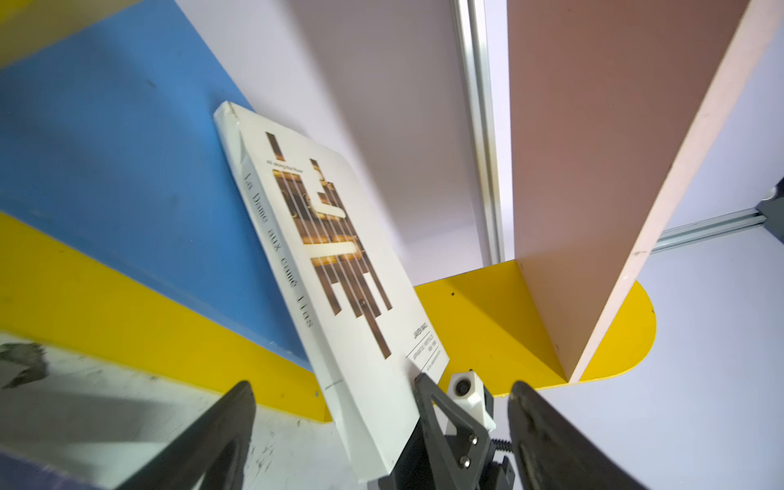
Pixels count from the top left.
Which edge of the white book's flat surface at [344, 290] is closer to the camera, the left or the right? left
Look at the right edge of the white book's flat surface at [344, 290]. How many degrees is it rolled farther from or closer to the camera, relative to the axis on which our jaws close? 51° farther
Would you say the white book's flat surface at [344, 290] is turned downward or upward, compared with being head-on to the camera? up
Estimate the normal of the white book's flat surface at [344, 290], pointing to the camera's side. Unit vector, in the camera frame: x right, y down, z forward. [0.79, -0.48, -0.39]
